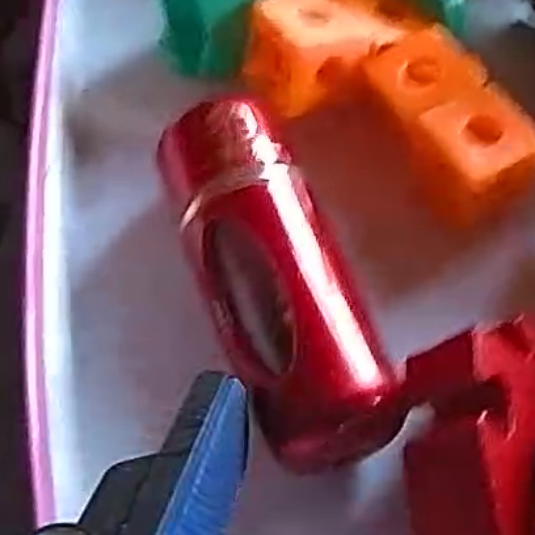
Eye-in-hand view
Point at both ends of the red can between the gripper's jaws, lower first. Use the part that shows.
<356, 460> and <199, 104>

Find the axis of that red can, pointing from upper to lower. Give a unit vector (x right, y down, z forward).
x=0.37, y=0.84, z=-0.41

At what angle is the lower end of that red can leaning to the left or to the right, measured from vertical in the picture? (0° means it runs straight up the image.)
24° right

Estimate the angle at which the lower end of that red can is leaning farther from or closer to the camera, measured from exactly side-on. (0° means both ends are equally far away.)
24° closer

